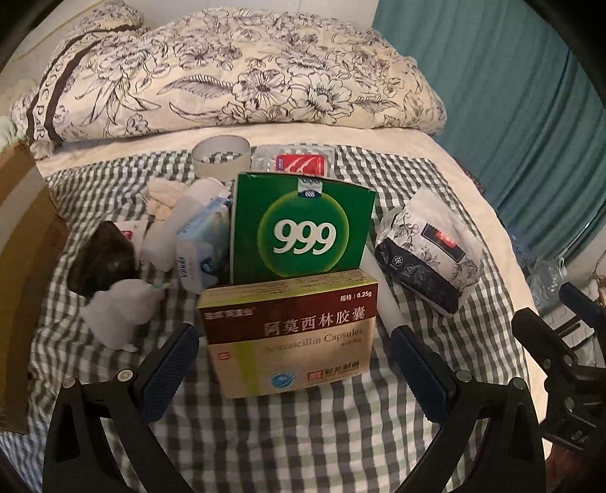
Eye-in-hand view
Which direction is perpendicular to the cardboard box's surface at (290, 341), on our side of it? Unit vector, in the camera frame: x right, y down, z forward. (0.24, 0.17, -0.96)
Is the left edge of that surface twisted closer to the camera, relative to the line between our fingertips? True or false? true
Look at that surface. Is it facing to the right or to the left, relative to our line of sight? right
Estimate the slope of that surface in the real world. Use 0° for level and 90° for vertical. 47°
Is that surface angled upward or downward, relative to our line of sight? down
